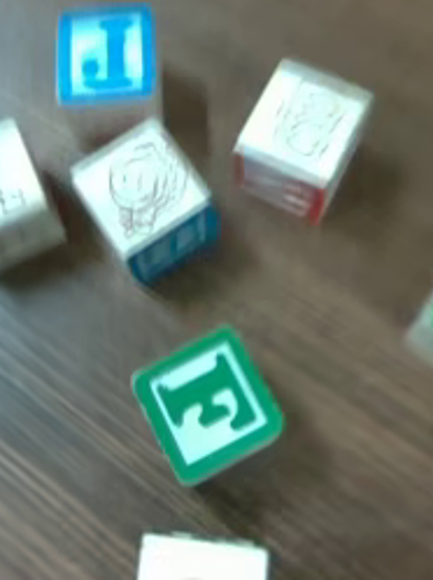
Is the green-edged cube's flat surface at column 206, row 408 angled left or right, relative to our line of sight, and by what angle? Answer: 4 degrees left
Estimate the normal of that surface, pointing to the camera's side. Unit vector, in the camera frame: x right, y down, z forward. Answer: [-0.06, -0.22, -0.97]
